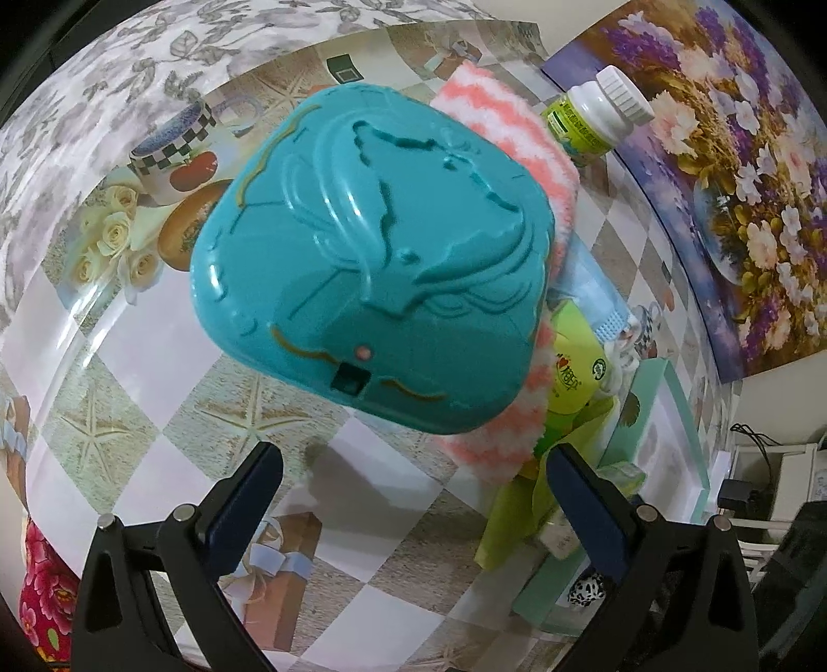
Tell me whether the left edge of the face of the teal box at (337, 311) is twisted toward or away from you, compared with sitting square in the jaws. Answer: Toward me
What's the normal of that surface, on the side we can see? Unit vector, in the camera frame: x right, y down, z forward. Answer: x=0.35, y=-0.07, z=-0.94
